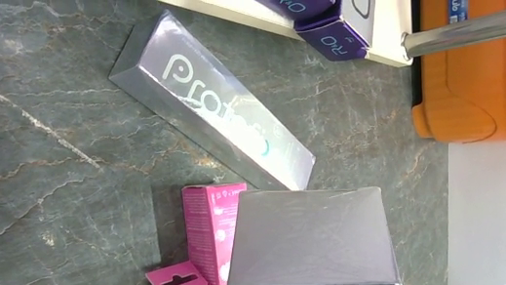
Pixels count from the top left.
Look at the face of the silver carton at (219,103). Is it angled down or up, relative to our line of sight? up
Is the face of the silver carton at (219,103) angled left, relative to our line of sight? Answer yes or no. no
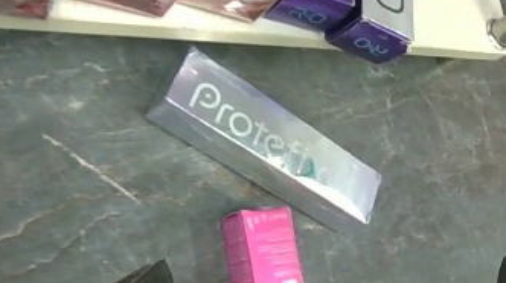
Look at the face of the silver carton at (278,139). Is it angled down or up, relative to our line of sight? up
